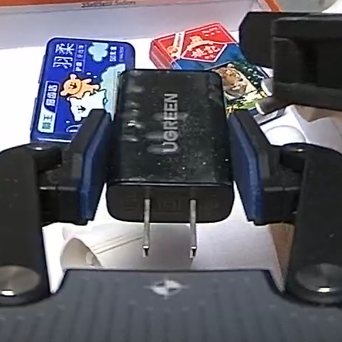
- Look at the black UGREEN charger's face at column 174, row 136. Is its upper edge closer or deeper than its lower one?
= Deeper.
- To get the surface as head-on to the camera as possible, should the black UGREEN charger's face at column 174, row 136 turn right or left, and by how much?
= Turn it left by 1°.
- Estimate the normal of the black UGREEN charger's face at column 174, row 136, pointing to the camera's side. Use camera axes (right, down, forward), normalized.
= (0.01, -0.63, -0.77)
